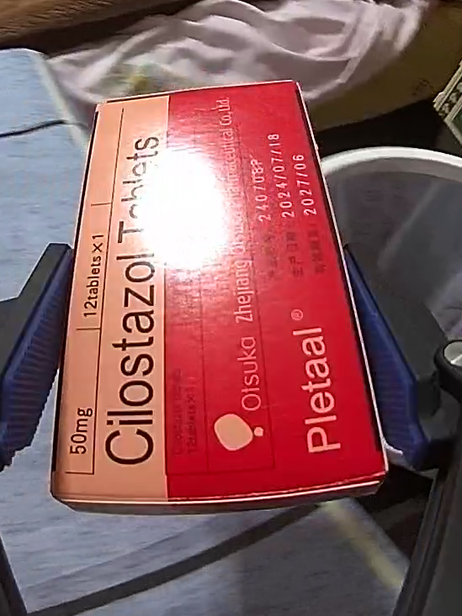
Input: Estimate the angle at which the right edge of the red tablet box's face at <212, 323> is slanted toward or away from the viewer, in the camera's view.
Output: 6 degrees toward
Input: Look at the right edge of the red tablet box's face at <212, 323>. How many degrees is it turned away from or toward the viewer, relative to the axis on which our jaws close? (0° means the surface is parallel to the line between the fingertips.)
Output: 6 degrees toward
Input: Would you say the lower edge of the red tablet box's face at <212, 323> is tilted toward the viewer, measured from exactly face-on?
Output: yes
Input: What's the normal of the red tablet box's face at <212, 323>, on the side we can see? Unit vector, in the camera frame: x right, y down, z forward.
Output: x=-0.06, y=-0.43, z=-0.90
